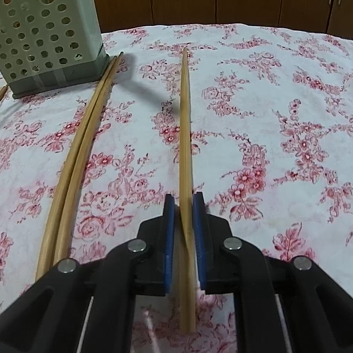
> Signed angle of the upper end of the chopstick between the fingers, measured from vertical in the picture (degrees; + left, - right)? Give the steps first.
Ends: upper (184, 47); lower (187, 332)
Result: 1
